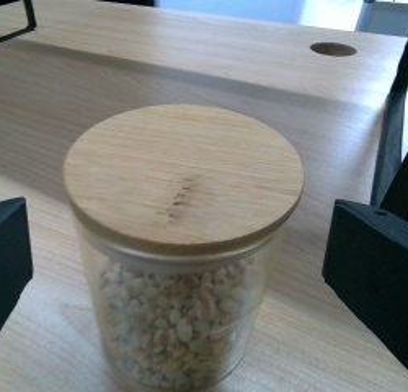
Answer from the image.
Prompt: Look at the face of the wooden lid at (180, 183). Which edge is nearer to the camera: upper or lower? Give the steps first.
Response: Normal (right, down, forward): x=0.07, y=-0.76, z=-0.65
Result: lower

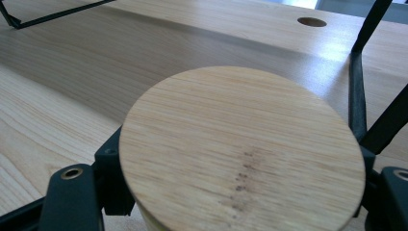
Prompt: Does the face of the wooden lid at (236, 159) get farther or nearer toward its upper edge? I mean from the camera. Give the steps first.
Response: Normal (right, down, forward): x=0.02, y=-0.69, z=-0.73
Result: farther

